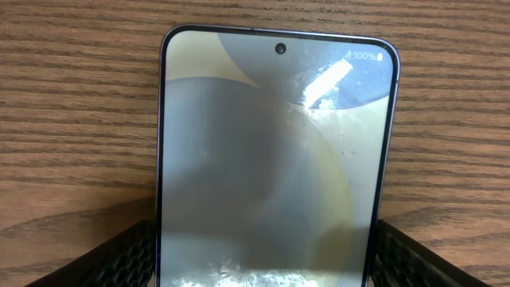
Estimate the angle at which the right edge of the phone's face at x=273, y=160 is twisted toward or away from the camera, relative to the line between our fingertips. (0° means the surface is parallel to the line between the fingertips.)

away from the camera by 1°

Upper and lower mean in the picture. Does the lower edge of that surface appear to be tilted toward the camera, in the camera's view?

no

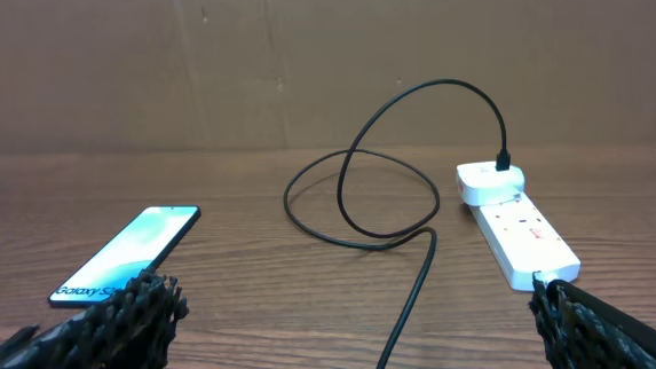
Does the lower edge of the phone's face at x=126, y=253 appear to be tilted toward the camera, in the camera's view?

yes

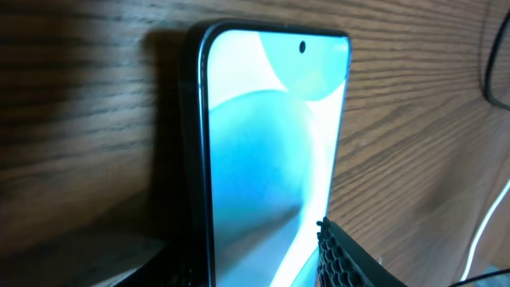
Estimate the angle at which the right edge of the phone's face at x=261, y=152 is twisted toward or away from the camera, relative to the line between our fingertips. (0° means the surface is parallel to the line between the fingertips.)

away from the camera by 40°

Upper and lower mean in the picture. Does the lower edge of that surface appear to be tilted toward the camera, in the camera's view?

no

